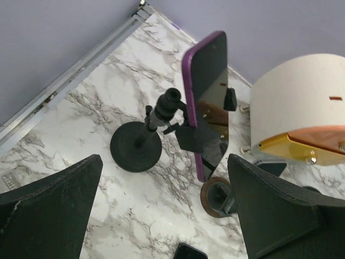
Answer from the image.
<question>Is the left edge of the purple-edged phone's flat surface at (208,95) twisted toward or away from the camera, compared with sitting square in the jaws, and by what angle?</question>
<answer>toward the camera by 55°</answer>
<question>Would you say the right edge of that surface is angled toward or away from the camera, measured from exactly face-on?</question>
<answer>away from the camera</answer>
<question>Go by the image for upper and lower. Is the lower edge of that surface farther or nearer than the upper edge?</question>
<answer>farther</answer>
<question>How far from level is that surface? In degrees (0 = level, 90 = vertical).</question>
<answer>47°</answer>
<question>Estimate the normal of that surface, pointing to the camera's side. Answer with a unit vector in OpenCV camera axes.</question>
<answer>[0.81, 0.23, -0.54]</answer>
